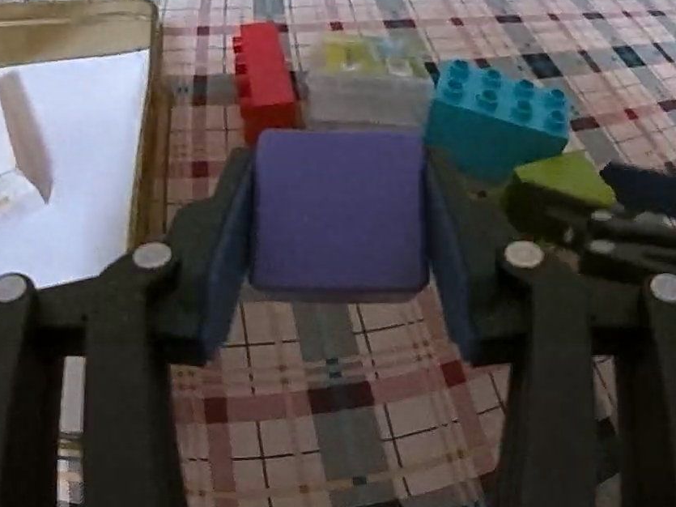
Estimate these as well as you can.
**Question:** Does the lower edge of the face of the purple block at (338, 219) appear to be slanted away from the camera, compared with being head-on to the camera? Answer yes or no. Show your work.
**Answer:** Normal (right, down, forward): [0.00, -0.16, -0.99]
Result: no

